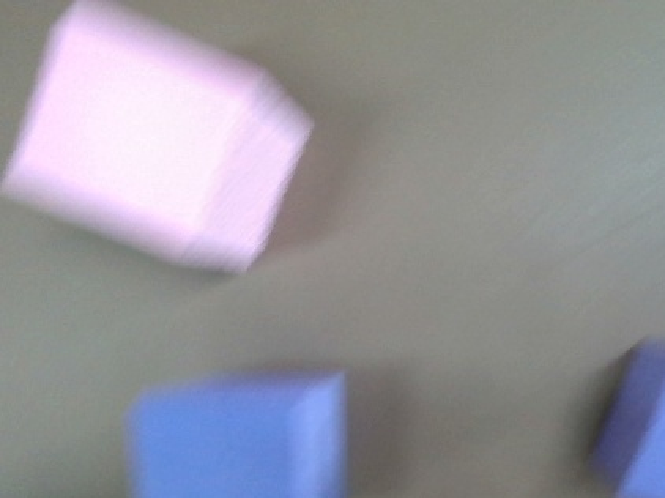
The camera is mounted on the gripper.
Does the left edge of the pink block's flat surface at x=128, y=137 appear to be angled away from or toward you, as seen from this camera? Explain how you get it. Normal (right, down, forward): [-0.23, -0.06, -0.97]
Result: Away from me.
